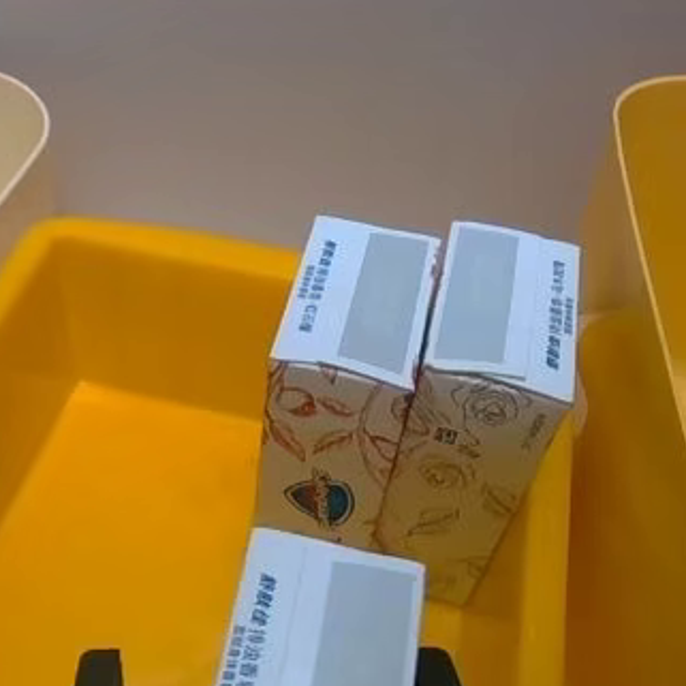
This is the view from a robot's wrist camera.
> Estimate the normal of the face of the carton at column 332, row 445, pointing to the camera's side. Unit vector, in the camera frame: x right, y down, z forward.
[-0.19, 0.63, -0.75]
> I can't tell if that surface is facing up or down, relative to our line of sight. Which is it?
down
